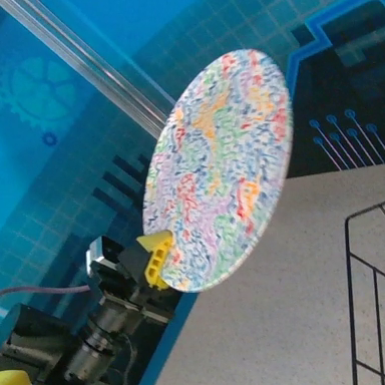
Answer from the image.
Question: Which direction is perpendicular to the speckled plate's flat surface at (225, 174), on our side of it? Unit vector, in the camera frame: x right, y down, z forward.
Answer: [-0.84, -0.21, -0.50]

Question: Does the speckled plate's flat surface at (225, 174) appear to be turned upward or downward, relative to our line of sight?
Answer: Up.

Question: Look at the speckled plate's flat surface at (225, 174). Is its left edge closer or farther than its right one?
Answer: Farther.

